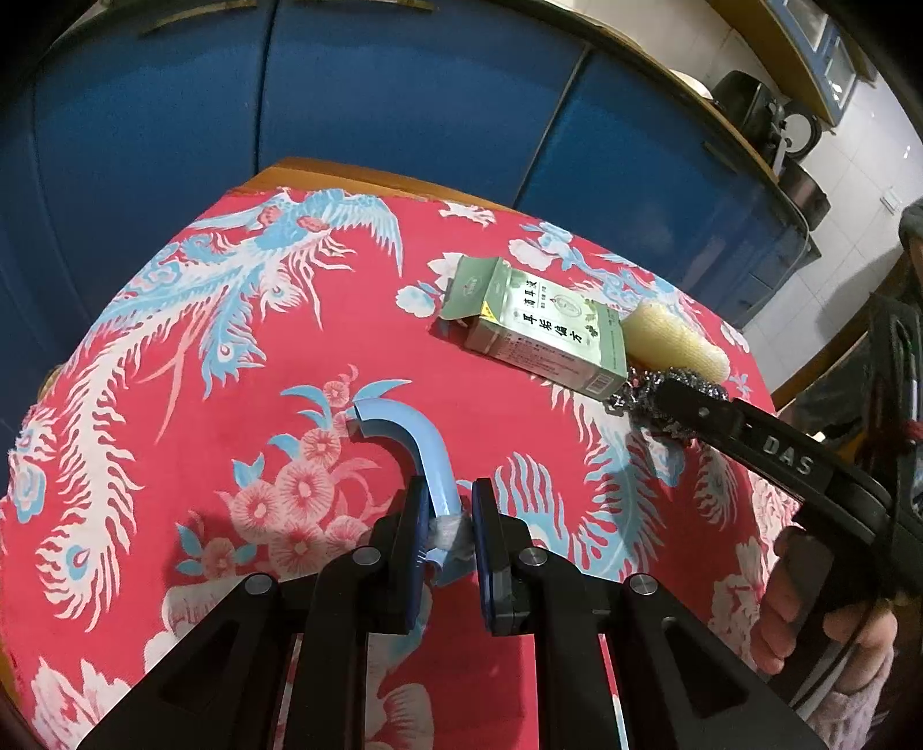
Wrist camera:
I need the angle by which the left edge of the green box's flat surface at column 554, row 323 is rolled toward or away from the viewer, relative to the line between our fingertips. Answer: toward the viewer by 13°
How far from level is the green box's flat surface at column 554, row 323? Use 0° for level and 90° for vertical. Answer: 2°
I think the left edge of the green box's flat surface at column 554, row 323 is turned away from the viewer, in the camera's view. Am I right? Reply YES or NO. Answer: NO
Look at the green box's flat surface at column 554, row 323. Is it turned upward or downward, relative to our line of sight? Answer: upward
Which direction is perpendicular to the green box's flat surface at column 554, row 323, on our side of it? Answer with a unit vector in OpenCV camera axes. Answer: x=0.25, y=-0.58, z=-0.78
